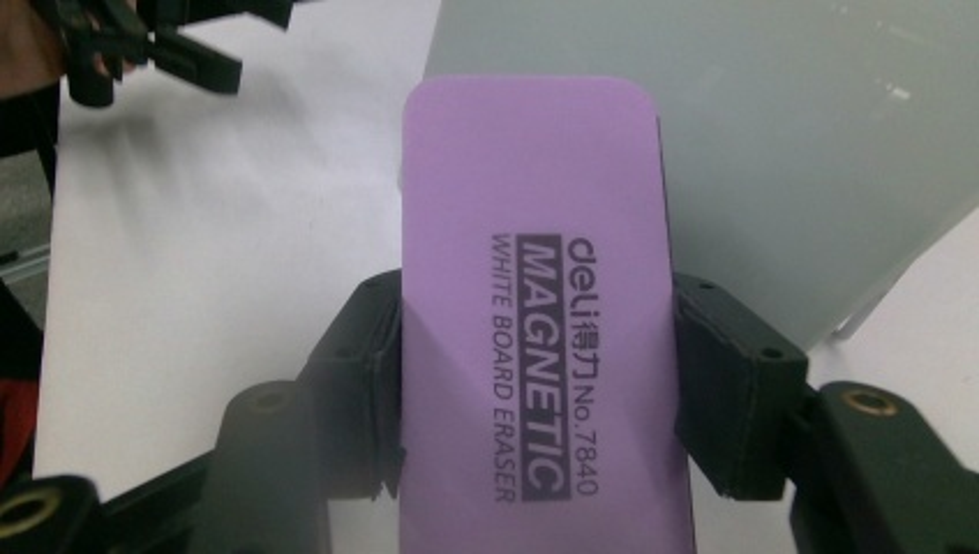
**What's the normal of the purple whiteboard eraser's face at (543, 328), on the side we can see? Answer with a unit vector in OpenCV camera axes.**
[-0.02, -0.12, -0.99]

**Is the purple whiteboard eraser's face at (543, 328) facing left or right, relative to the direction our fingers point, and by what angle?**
2° left

